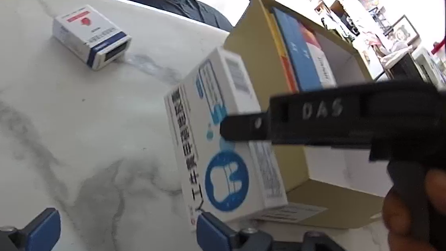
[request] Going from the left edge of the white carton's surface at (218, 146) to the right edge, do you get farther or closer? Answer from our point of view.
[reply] Closer
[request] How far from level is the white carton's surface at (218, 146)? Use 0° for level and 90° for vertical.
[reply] 76°
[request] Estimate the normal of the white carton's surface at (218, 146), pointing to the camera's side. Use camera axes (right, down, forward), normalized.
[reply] (-0.66, -0.13, -0.74)
